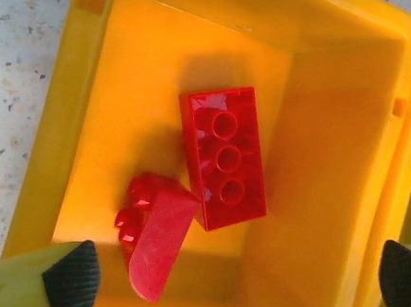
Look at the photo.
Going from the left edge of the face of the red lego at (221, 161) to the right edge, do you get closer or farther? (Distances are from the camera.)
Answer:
Farther.
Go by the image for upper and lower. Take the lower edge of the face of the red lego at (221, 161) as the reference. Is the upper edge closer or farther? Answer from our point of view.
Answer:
Closer.
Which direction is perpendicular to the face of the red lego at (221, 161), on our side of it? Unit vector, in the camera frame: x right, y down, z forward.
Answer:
[0.33, 0.18, -0.93]
